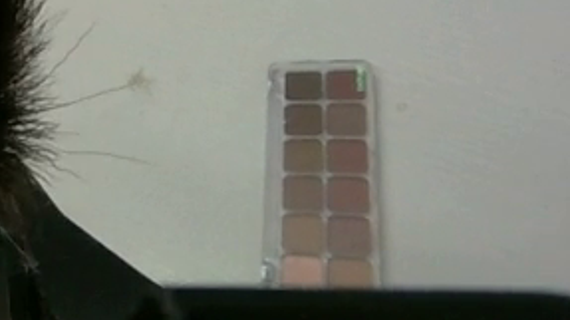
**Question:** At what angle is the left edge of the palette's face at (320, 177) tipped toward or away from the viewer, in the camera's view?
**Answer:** Away by 4°

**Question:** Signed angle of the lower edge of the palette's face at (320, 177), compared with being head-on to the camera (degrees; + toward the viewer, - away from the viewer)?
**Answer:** 23

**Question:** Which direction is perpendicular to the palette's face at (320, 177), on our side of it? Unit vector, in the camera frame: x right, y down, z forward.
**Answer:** [-0.10, -0.41, -0.91]

